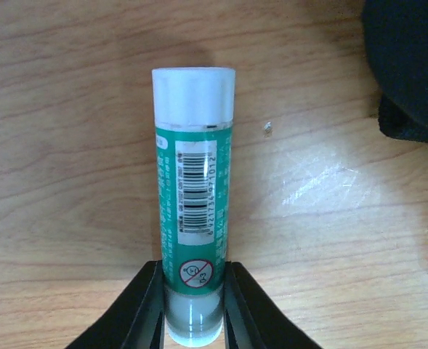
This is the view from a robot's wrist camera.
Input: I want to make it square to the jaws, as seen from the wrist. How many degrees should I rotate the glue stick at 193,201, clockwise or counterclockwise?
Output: turn it CCW by 1 degree
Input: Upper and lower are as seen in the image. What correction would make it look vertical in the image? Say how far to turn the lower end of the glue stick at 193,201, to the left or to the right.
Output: turn it right by 1 degree
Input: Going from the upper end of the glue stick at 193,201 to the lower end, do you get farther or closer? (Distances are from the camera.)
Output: farther
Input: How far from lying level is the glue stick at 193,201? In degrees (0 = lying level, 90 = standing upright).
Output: 2 degrees
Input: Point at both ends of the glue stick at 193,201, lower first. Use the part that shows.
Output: 192,347 and 195,67
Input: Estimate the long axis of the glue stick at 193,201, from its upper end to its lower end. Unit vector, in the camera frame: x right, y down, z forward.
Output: x=-0.04, y=0.94, z=0.34
